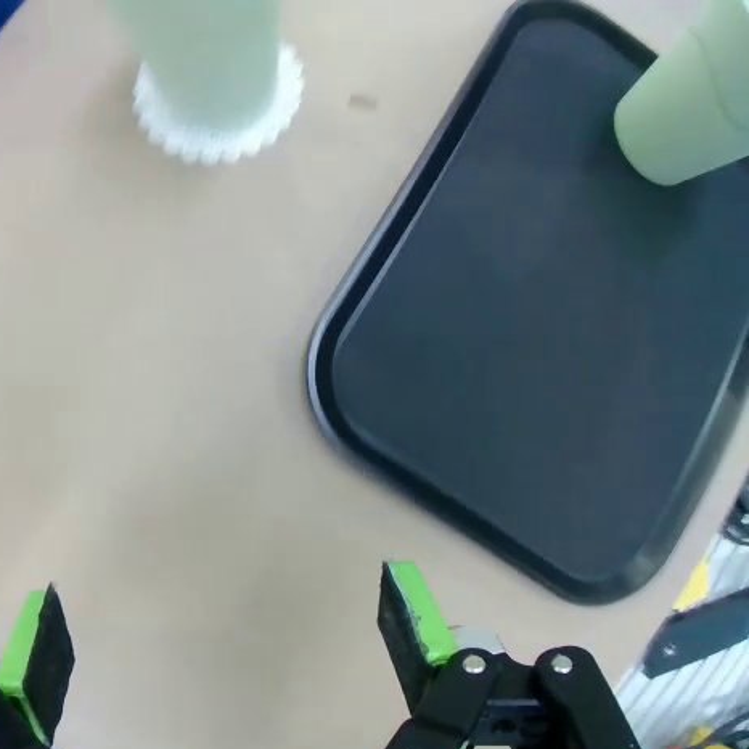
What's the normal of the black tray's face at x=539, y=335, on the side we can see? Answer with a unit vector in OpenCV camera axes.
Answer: (0.16, -0.01, -0.99)
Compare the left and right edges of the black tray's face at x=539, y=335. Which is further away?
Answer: The right edge
